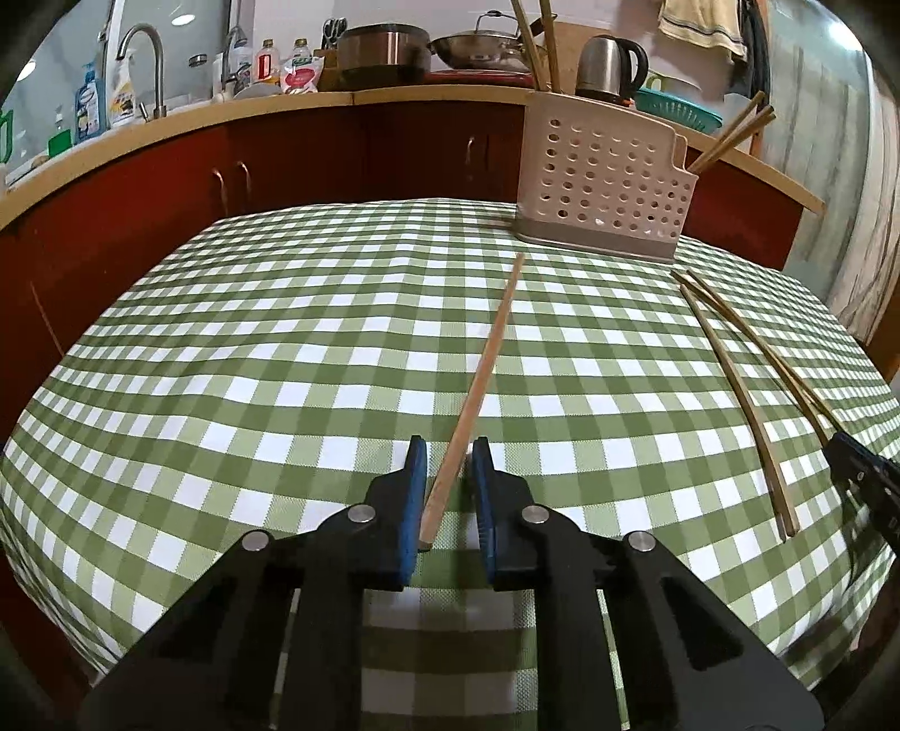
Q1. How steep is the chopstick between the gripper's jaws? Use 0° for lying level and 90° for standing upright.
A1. 0°

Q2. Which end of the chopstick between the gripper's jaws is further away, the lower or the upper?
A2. upper

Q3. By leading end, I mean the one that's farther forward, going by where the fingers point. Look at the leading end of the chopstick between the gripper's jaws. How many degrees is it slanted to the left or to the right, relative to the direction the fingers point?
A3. 19° right

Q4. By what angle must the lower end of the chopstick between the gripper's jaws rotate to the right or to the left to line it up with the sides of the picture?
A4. turn it 19° right

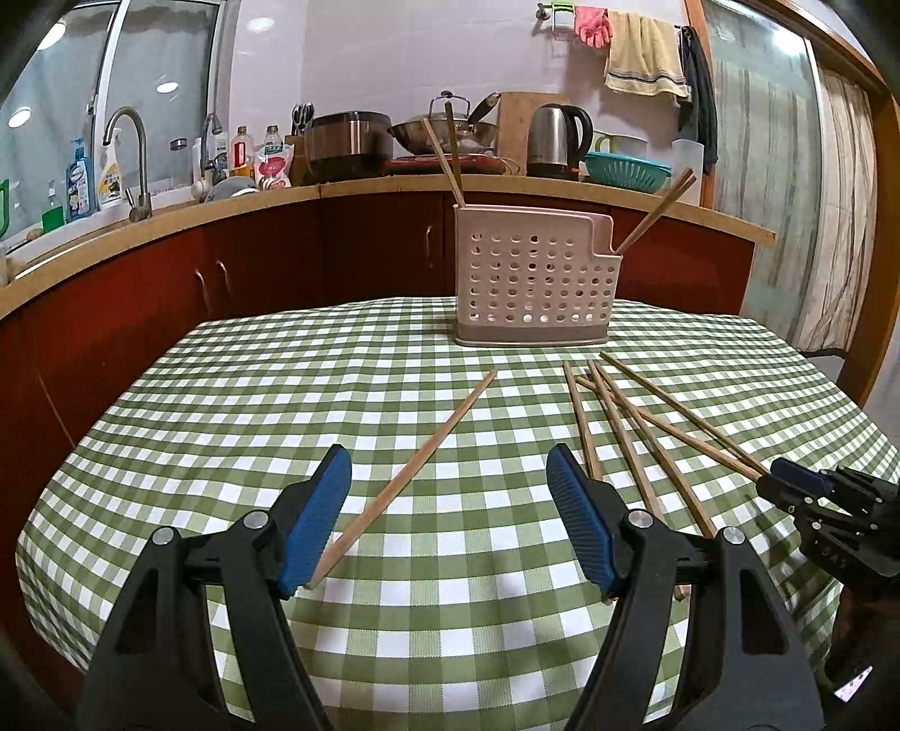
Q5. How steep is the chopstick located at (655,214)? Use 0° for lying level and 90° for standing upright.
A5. 55°

